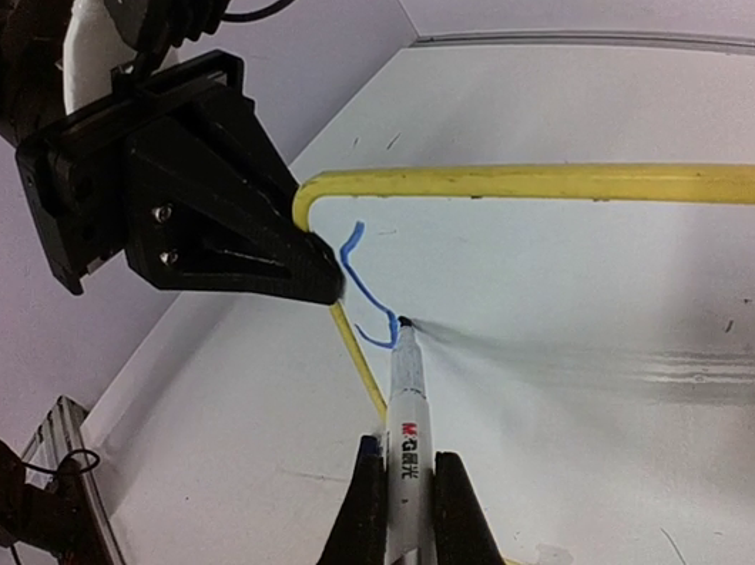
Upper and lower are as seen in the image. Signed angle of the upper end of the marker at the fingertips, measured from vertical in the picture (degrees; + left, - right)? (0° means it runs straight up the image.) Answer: 1
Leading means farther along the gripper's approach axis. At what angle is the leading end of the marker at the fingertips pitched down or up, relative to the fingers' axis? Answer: Down by 5°.
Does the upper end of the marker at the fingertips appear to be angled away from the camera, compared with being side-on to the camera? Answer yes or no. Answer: Yes.
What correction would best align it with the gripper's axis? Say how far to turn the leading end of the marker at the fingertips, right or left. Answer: Turn it right by 1°.
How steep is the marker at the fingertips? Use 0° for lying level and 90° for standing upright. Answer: 21°.
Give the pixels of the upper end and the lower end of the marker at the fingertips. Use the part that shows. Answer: (407, 326) and (411, 564)
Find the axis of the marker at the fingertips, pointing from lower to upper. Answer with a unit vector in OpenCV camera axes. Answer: [0.05, -0.47, 0.88]
